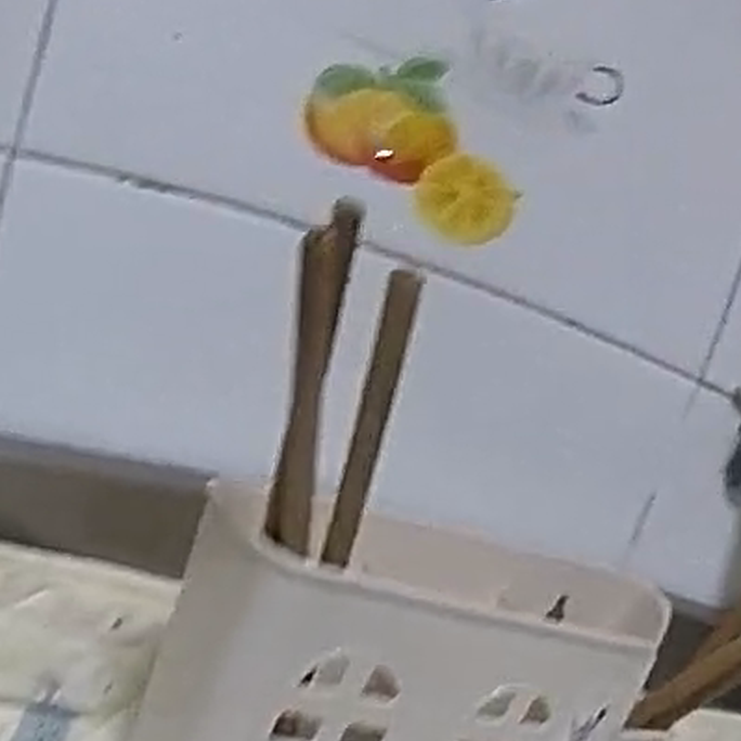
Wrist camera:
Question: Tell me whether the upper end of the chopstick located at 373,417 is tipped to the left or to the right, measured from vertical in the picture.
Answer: right

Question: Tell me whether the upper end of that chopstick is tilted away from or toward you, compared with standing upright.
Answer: toward

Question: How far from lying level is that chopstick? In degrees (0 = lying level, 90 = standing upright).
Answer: 62°

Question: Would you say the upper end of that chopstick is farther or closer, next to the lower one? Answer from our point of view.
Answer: closer

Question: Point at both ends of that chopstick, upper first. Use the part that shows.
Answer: 409,267 and 333,567

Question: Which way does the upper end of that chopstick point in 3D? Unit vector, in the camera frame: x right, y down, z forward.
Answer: (0.20, -0.79, -0.58)

